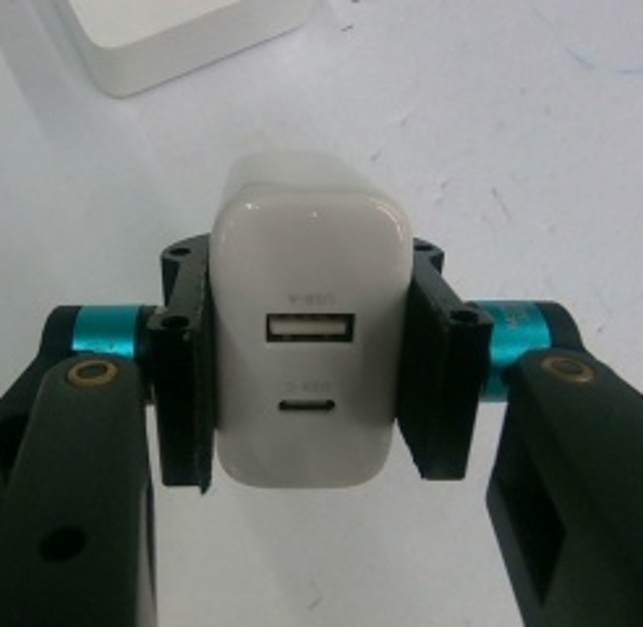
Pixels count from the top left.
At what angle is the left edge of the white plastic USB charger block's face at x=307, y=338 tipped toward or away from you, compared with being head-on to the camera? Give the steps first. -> Normal (right, down, forward): [0.12, 0.34, -0.93]
Result: toward by 6 degrees
